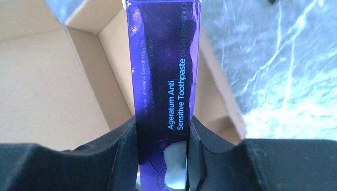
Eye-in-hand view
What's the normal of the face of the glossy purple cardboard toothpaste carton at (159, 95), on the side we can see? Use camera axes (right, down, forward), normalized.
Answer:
x=-0.09, y=0.33, z=-0.94
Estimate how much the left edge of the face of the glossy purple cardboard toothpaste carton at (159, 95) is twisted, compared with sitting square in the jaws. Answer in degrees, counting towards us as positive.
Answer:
-4
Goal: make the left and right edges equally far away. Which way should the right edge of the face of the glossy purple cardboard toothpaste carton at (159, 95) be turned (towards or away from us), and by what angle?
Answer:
turn it 8 degrees away from us
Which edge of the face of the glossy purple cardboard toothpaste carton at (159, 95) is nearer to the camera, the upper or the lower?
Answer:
the upper edge
